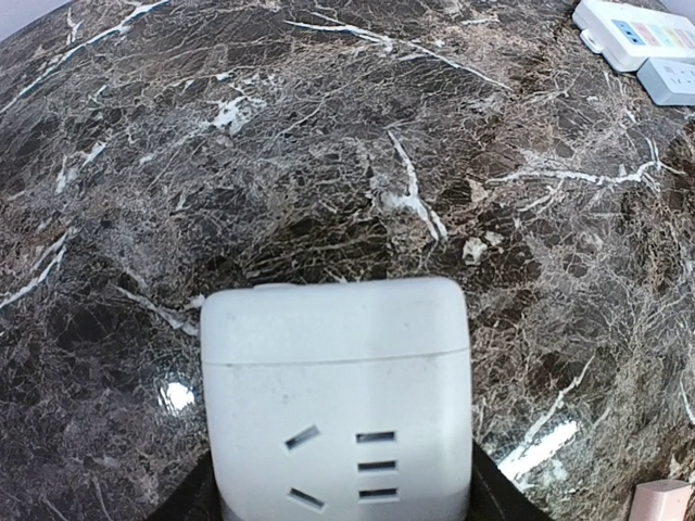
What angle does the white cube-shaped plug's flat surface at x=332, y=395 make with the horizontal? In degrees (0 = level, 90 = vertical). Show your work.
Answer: Normal (right, down, forward): x=0.00, y=-0.13, z=-0.99
Up: x=0.09, y=-0.28, z=-0.96
Result: 10 degrees
